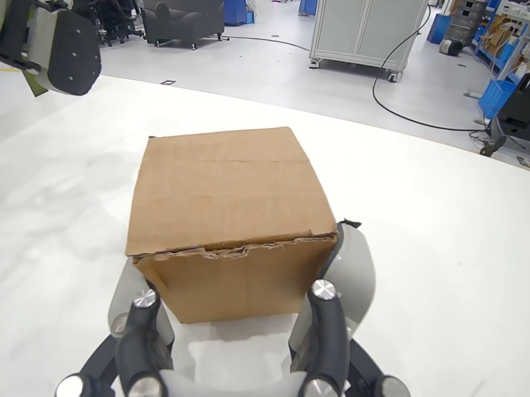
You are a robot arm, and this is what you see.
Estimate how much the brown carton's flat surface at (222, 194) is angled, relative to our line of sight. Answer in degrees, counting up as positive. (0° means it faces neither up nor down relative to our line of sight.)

46

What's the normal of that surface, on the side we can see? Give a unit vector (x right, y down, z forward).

[0.05, -0.70, -0.71]

